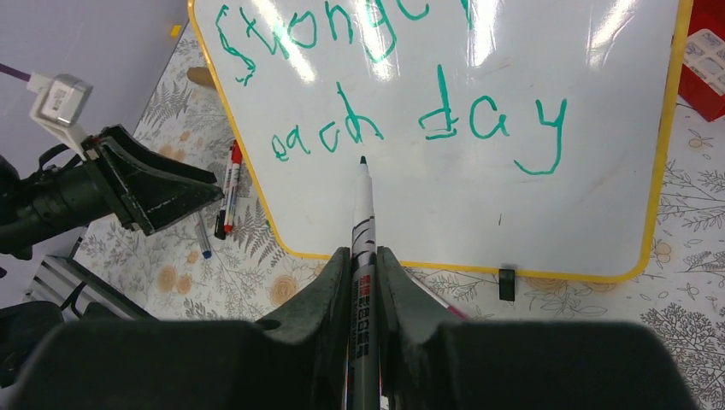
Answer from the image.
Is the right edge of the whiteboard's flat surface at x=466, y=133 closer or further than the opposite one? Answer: closer
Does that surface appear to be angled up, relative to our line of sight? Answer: no
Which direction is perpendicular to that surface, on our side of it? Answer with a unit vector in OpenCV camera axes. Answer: x=-0.40, y=0.49, z=-0.77
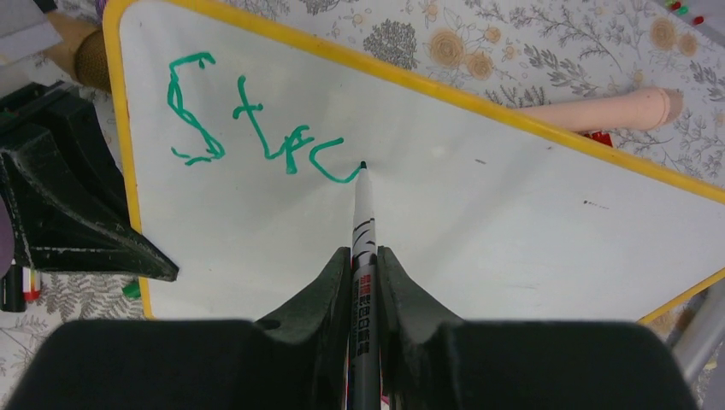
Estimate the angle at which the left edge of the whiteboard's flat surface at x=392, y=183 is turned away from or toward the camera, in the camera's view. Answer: 1 degree away
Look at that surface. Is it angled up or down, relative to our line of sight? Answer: down
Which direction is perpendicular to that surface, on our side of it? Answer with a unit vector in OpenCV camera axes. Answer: x=-0.07, y=0.65, z=-0.75
